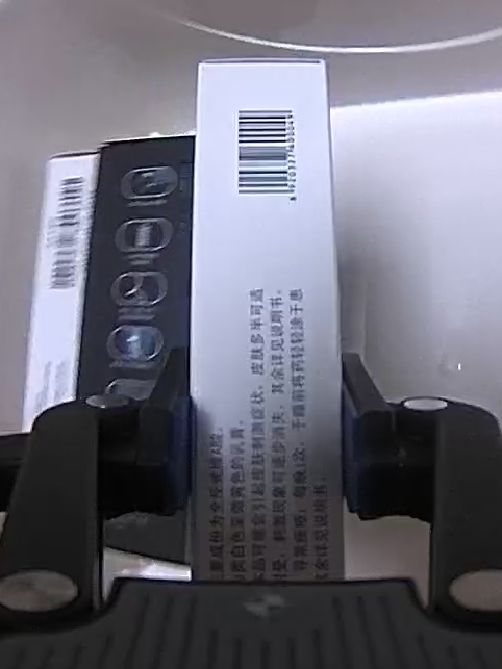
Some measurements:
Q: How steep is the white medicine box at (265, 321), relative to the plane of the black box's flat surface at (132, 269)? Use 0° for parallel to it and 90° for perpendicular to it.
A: 2°
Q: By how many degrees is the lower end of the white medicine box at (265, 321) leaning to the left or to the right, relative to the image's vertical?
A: 1° to the right
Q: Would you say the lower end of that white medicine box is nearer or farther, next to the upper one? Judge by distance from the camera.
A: Nearer
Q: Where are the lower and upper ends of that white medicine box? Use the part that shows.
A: (267, 580) and (262, 60)
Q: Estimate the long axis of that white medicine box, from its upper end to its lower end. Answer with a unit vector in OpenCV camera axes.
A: x=0.00, y=0.99, z=-0.17
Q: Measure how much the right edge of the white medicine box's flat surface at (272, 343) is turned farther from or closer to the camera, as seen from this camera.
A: 1° farther from the camera
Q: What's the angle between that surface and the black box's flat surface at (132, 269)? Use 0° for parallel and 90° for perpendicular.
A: 24°
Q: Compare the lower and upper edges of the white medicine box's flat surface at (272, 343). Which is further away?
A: The upper edge
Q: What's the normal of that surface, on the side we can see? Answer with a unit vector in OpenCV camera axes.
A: x=-0.01, y=-0.17, z=-0.99
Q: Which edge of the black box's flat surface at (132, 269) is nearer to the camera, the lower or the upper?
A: The lower edge
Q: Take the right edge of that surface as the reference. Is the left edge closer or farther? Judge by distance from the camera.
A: Farther
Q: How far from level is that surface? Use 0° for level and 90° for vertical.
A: 0°
